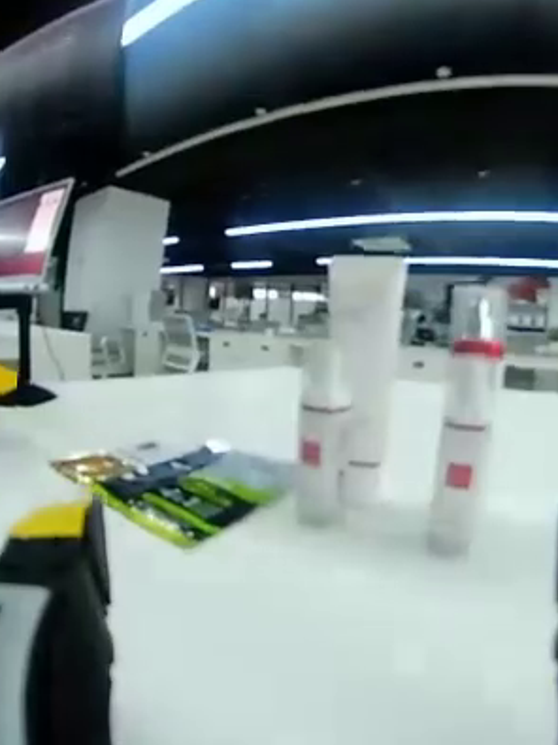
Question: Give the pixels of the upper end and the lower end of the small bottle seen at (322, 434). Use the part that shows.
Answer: (330, 342) and (314, 525)

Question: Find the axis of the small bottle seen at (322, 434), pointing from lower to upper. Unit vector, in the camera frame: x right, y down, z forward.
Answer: (0.08, -0.99, -0.09)

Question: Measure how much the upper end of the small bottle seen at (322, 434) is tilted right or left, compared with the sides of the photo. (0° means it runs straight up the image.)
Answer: Right by 5 degrees.

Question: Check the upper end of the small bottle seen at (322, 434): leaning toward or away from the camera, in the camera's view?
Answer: Toward the camera.

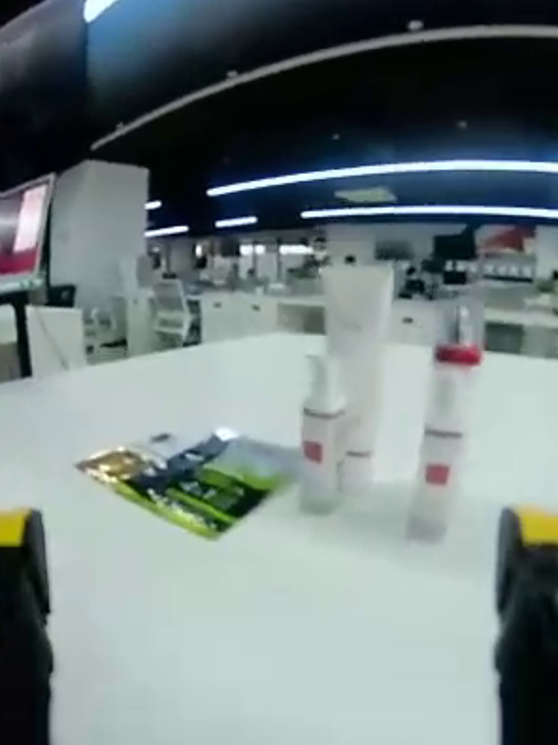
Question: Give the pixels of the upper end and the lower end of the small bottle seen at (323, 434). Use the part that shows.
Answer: (326, 355) and (318, 512)

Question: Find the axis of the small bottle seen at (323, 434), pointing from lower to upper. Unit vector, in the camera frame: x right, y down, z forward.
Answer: (0.01, -0.98, -0.18)

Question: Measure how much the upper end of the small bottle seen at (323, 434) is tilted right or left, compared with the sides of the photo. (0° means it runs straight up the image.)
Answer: Right by 3 degrees.

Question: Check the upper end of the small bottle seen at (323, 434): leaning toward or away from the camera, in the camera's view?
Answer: Toward the camera.

